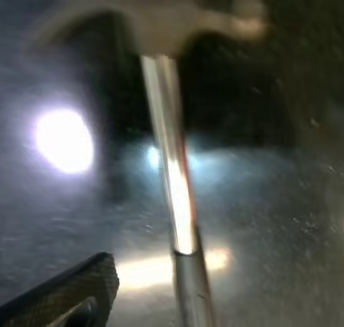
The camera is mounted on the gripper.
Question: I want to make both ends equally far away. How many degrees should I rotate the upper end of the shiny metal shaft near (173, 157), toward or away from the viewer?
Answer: Turn it 30 degrees away from the viewer.

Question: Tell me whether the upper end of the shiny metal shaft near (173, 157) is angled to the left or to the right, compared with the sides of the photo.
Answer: Left.

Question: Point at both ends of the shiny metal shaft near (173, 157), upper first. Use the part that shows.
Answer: (156, 55) and (189, 254)

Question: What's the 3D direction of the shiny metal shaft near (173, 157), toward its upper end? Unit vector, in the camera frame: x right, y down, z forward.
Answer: [-0.14, -0.87, -0.47]

